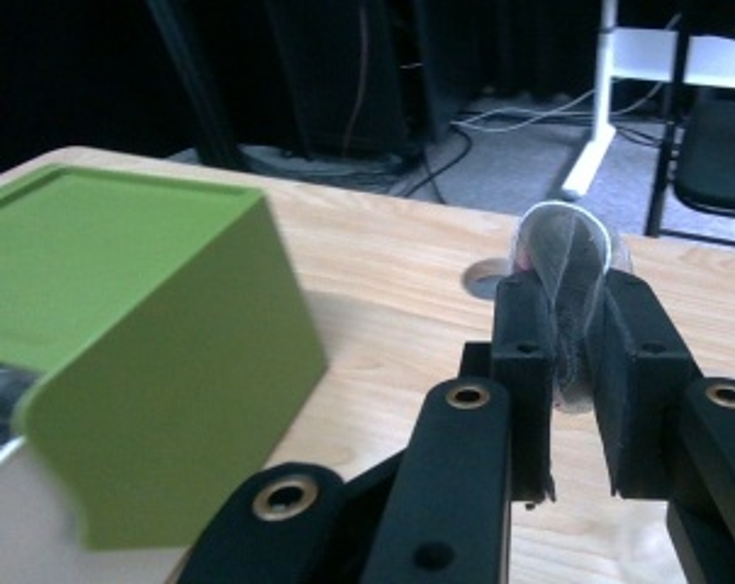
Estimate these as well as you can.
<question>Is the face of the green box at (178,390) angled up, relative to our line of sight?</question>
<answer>nope</answer>
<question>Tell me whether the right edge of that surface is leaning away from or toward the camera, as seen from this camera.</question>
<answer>away</answer>
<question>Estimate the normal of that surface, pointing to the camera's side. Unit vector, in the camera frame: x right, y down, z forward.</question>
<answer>x=0.89, y=0.13, z=-0.44</answer>
